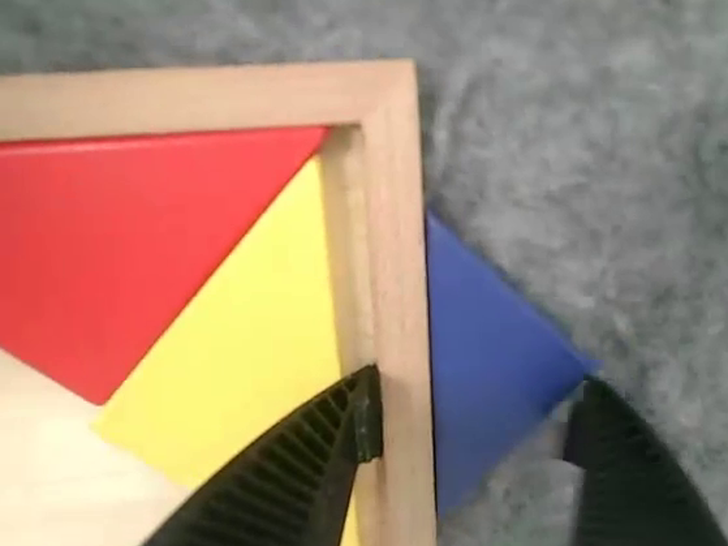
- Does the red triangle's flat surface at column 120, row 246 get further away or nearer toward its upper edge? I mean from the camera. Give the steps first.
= Normal (right, down, forward): (0.02, 0.35, -0.94)
Result: nearer
